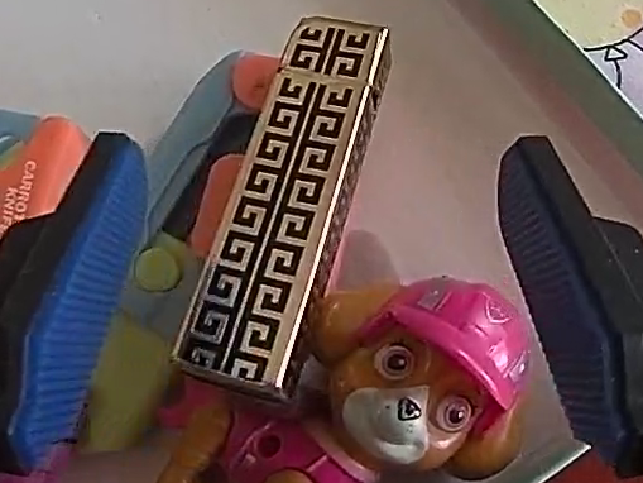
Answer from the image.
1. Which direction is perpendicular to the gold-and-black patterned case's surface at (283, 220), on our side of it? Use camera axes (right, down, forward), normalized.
(-0.11, -0.35, -0.93)
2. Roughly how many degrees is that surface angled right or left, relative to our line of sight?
Left by 10°
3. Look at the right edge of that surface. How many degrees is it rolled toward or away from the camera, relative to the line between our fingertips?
Toward by 7°
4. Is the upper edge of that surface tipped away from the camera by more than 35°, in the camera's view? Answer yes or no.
No
